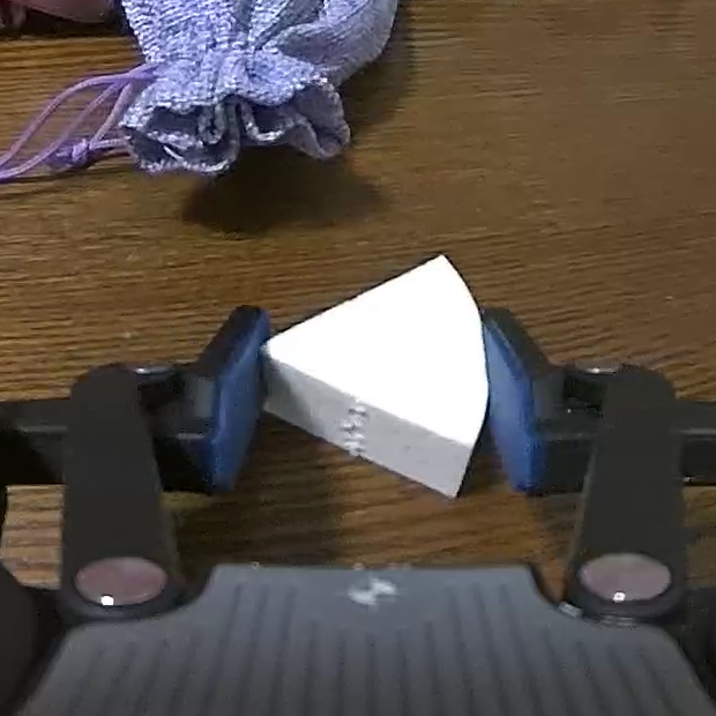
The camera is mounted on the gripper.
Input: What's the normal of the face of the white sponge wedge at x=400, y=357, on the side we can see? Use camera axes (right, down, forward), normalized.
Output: (0.08, -0.58, -0.81)
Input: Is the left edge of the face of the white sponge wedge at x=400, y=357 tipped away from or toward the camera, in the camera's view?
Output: Toward.
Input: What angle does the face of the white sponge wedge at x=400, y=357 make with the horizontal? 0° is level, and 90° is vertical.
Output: 1 deg.
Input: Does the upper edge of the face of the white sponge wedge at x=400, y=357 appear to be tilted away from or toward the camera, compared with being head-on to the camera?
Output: Away.
